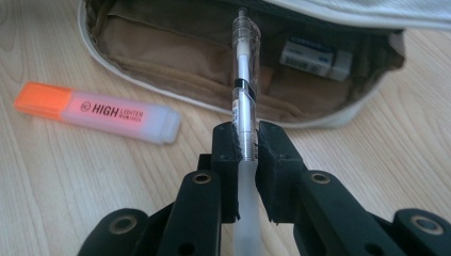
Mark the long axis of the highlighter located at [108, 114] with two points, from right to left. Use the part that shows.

[178, 129] and [16, 95]

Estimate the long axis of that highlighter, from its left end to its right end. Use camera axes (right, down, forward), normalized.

[0.96, 0.19, -0.18]

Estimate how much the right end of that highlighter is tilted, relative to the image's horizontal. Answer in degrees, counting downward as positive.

12

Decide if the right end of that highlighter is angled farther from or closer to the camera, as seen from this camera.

Closer.

